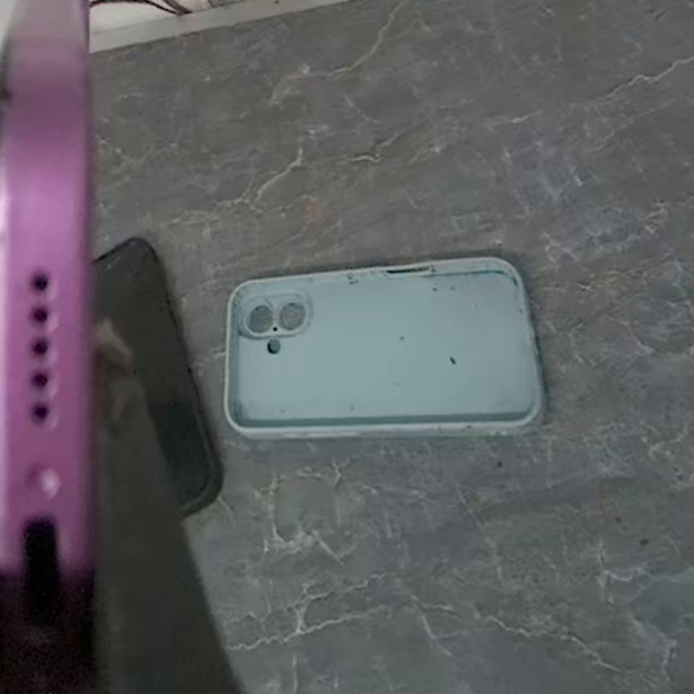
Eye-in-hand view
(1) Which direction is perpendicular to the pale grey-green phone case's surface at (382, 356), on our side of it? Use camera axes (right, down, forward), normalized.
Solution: [-0.33, -0.38, -0.86]
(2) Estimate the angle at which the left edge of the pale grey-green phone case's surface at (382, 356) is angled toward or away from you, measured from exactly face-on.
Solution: 19 degrees away from me
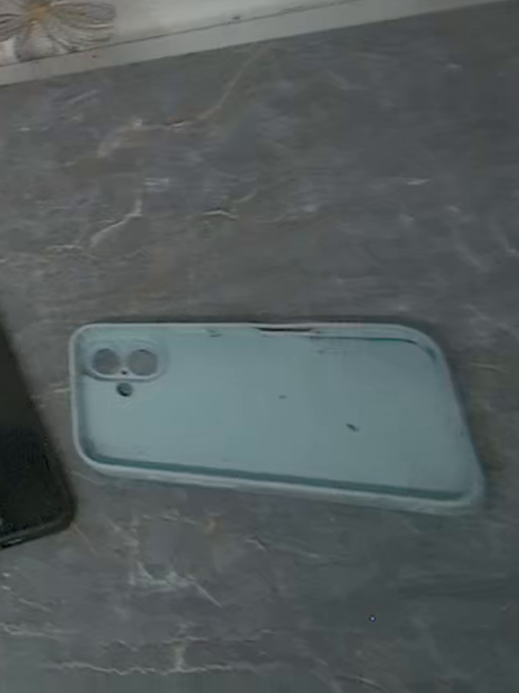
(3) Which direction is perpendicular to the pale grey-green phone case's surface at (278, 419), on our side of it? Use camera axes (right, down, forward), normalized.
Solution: [-0.24, -0.42, -0.87]
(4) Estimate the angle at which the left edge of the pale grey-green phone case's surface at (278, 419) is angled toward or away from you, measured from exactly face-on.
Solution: 14 degrees away from me
